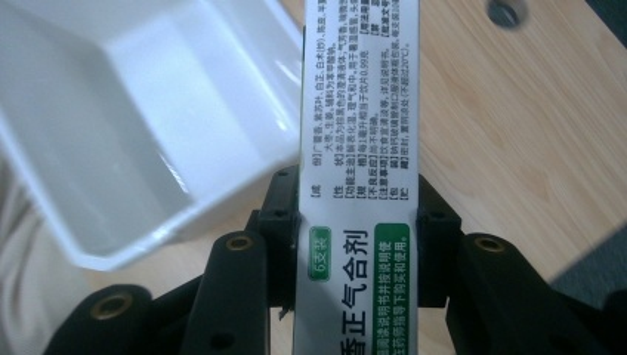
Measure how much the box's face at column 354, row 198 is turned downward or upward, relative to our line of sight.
Up by 2°.
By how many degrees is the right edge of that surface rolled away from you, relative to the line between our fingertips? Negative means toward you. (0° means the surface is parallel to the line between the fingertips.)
0
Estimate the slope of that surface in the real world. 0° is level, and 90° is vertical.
4°.
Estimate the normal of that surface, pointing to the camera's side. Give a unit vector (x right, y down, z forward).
[0.00, -0.10, -0.99]
